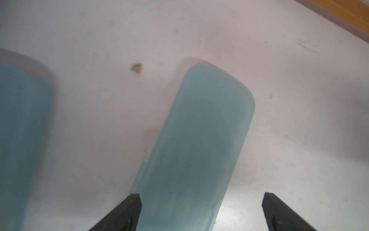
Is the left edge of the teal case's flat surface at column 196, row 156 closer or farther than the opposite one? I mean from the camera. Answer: Closer.
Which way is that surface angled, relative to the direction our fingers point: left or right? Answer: Right.
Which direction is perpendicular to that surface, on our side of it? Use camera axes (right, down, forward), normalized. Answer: (0.13, -0.09, -0.99)
